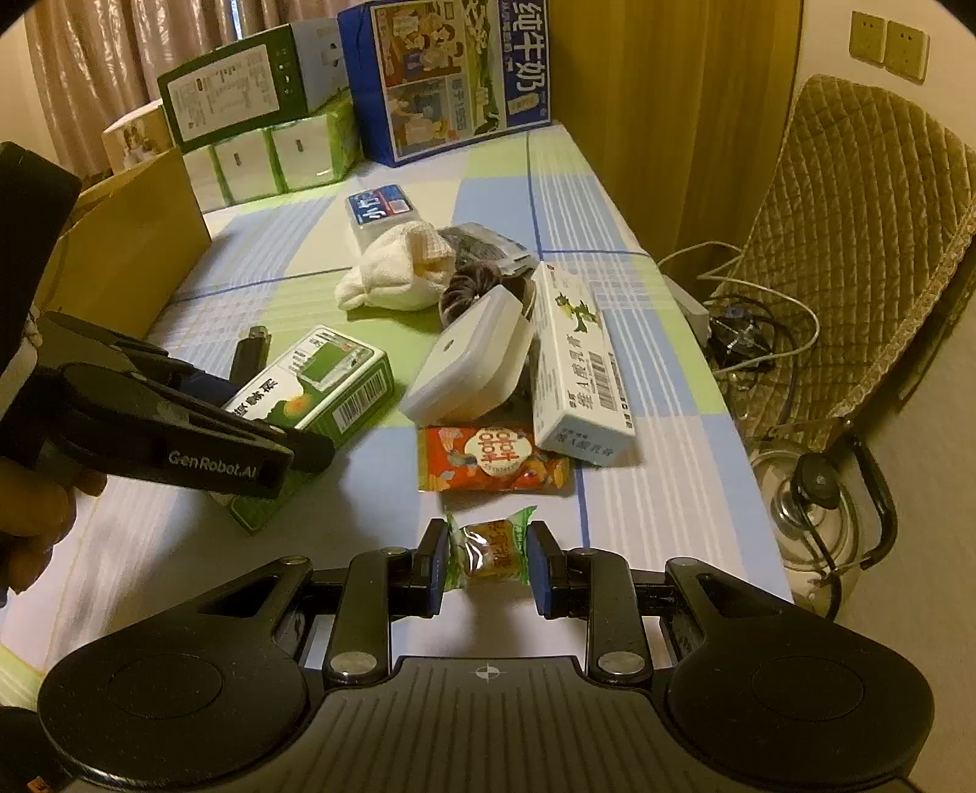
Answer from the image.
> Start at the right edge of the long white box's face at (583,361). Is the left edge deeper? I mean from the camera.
No
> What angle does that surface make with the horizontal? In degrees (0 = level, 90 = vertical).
27 degrees
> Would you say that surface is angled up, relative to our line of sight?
Yes
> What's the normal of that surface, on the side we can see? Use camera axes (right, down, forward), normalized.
[0.40, -0.63, -0.67]
